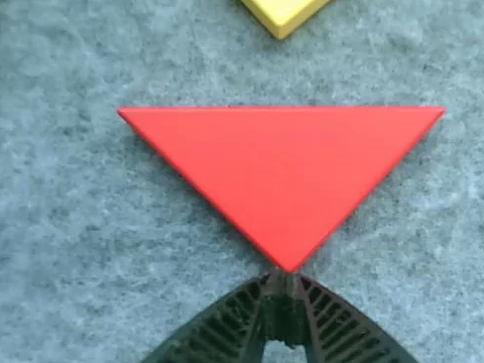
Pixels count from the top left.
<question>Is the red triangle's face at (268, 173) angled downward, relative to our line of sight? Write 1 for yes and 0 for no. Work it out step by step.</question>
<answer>Normal (right, down, forward): [-0.10, -0.23, -0.97]
Result: 0</answer>
